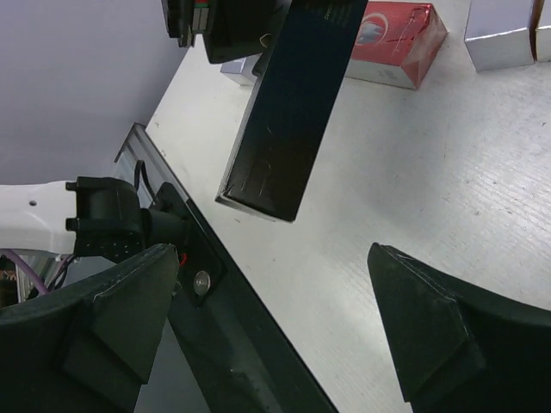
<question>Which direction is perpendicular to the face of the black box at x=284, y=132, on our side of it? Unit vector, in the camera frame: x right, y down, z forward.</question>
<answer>[0.25, -0.03, -0.97]</answer>
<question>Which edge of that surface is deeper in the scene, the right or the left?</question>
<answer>Right.</answer>
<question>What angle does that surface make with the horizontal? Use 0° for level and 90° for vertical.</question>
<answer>56 degrees.</answer>
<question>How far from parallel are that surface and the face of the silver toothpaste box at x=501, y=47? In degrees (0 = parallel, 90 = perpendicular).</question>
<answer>90 degrees.</answer>
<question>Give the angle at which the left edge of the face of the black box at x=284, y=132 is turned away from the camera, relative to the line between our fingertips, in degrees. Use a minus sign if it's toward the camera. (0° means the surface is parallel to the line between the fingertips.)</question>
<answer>-14</answer>
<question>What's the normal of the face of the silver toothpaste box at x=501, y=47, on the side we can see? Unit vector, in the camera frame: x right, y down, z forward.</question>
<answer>[-0.23, 0.97, -0.09]</answer>
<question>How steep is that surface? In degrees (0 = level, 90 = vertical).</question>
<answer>89 degrees.</answer>
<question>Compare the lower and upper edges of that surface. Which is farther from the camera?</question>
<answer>Lower.</answer>
